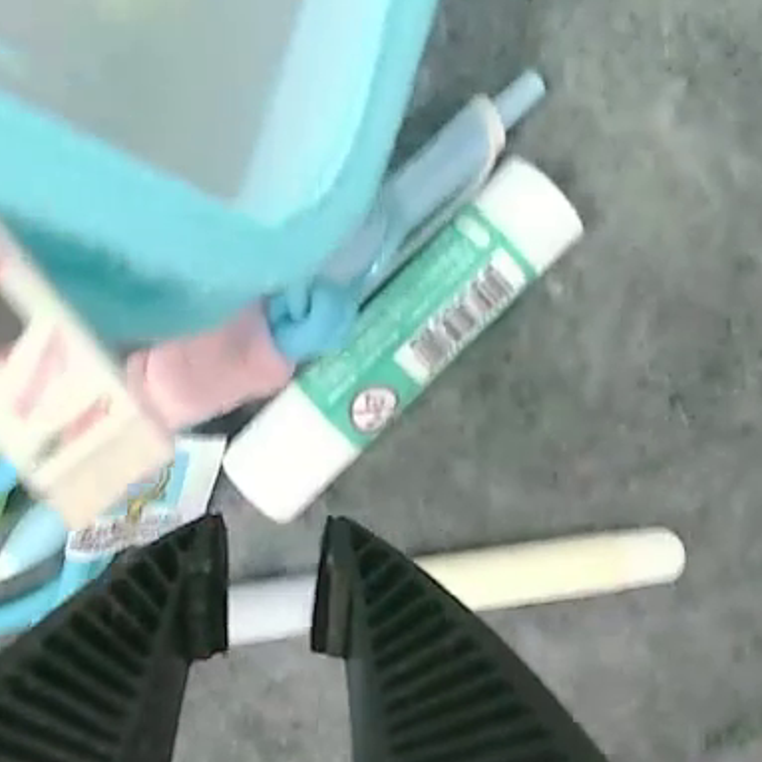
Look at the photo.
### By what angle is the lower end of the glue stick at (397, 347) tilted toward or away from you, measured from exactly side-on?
1° away

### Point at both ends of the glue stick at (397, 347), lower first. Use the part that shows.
(248, 498) and (556, 185)

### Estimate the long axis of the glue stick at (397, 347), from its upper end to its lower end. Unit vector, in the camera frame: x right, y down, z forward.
[-0.70, 0.71, 0.05]

